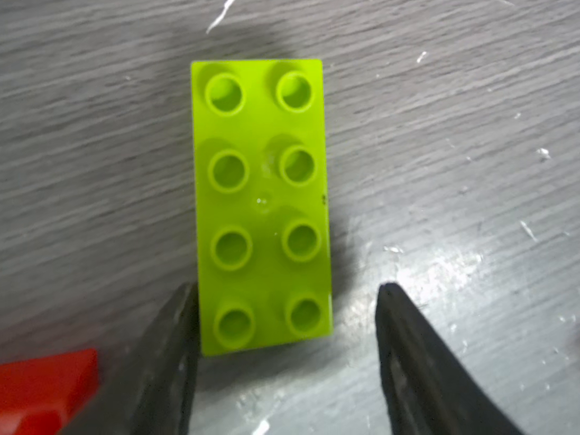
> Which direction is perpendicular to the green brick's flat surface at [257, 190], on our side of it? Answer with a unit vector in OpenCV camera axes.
[0.16, 0.26, -0.95]
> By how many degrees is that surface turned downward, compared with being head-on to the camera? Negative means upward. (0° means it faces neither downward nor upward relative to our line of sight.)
11
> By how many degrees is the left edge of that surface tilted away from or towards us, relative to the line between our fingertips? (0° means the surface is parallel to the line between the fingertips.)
towards us by 8°
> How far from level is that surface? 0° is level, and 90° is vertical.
3°
